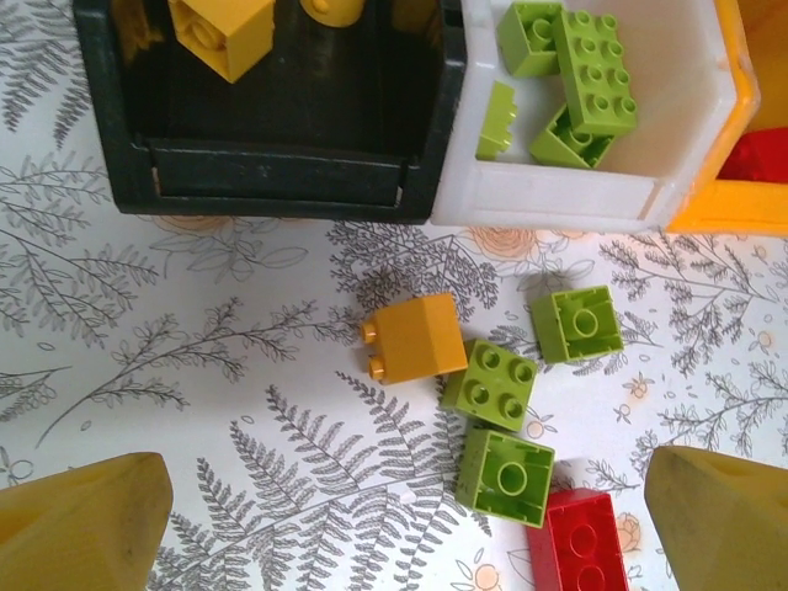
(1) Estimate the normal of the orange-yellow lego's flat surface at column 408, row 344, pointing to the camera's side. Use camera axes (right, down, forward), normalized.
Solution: x=-0.51, y=-0.03, z=-0.86
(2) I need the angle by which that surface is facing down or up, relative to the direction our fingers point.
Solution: up by 28 degrees
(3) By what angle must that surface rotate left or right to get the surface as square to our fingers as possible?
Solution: turn it right by 33 degrees
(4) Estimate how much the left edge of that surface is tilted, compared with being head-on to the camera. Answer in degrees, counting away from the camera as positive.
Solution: 29
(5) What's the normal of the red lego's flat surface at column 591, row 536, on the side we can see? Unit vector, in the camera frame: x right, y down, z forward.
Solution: x=0.11, y=-0.23, z=-0.97
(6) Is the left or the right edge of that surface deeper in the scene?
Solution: right
